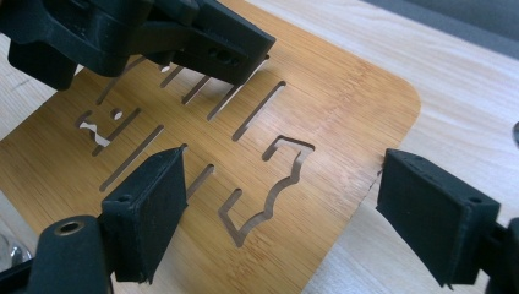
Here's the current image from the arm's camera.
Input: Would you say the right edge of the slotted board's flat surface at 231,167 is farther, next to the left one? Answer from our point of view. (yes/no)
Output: no
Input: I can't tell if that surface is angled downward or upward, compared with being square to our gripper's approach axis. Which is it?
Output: up
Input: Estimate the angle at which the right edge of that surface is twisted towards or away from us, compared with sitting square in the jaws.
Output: 7° towards
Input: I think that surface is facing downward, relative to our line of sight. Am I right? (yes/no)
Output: no
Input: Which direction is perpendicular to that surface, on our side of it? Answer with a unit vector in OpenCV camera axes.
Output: x=-0.12, y=-0.37, z=-0.92
